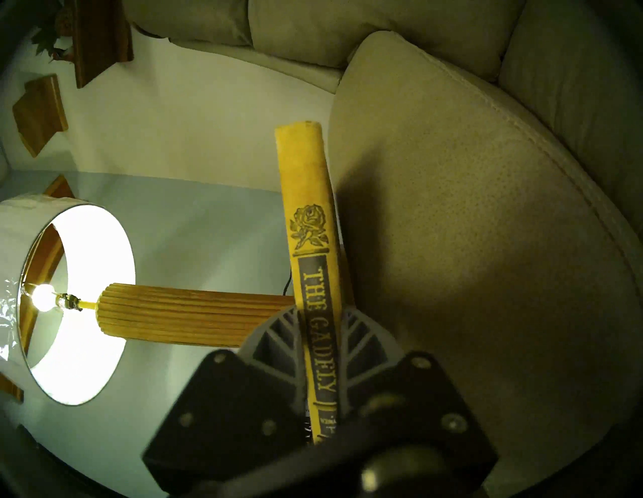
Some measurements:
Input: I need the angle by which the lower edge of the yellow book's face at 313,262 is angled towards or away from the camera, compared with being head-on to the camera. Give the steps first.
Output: Normal (right, down, forward): [-0.07, 0.00, -1.00]
Result: Away by 3 deg.
